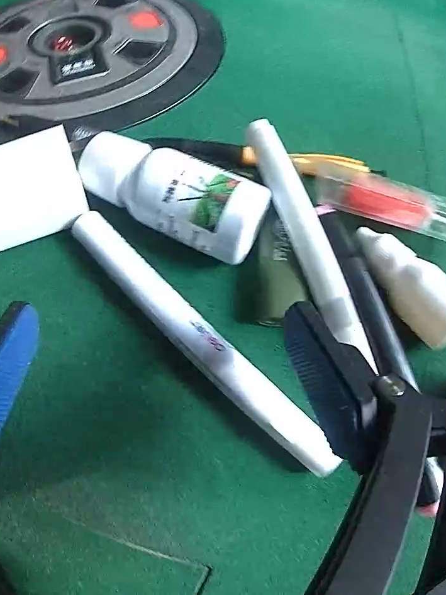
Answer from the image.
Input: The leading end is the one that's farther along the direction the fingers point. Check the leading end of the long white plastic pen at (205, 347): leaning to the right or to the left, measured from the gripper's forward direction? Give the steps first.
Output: Ends: left (80, 216); right (337, 468)
Axis, right to left (right, down, forward): x=-0.72, y=-0.68, z=0.15
Fingers: x=-0.15, y=-0.48, z=0.86
Result: Left.
